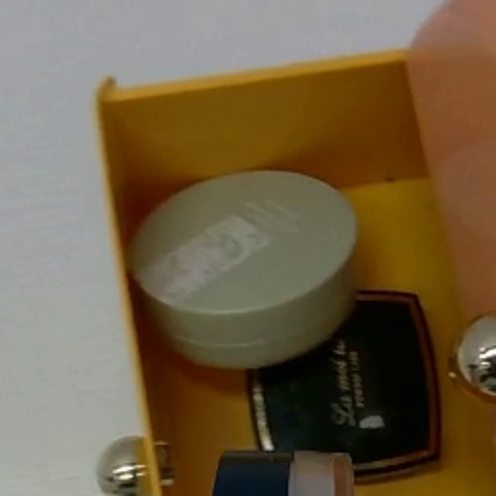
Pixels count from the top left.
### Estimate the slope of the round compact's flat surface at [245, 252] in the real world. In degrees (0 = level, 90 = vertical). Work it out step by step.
Normal (right, down, forward): (-0.07, -0.73, -0.68)
Up: (0.01, -0.41, -0.91)
Result: 23 deg.

